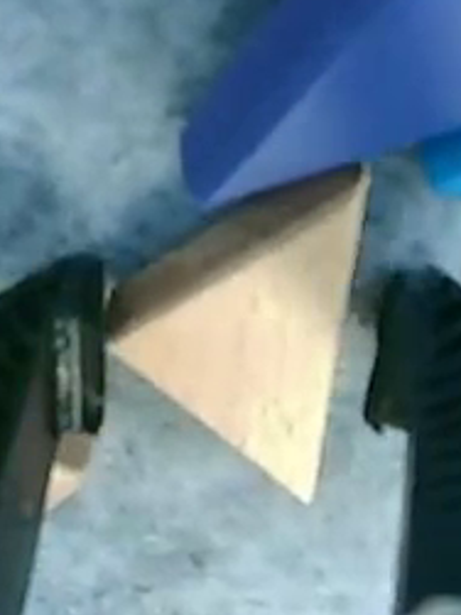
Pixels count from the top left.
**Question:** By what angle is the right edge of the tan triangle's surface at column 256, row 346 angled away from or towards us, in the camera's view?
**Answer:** 1 degree towards us

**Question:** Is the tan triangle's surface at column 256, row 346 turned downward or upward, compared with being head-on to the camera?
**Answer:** downward

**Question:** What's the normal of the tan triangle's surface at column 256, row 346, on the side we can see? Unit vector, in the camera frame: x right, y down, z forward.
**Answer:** [-0.03, 0.69, -0.72]

